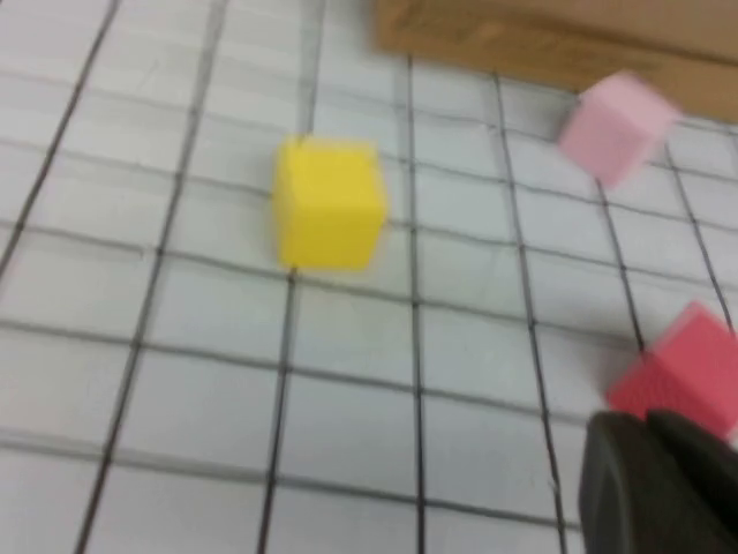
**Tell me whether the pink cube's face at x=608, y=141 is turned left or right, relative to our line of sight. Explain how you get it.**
Normal (right, down, forward): x=-0.68, y=0.43, z=-0.59
Result: left

